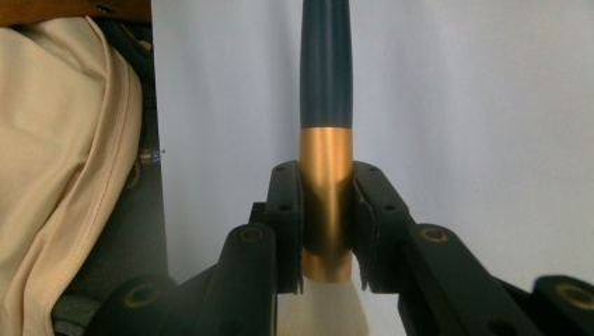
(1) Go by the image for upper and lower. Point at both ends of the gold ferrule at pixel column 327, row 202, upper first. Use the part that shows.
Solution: column 327, row 127 and column 327, row 282
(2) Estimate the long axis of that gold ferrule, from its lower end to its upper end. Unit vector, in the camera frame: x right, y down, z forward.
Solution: (-0.02, -0.99, -0.11)
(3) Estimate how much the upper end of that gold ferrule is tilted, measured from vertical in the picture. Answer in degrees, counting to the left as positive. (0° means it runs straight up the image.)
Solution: 0
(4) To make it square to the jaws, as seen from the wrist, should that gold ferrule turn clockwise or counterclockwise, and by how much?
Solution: turn it 1° clockwise
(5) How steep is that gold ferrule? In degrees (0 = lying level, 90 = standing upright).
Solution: 13°
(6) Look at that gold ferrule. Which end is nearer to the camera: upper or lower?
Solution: the upper end
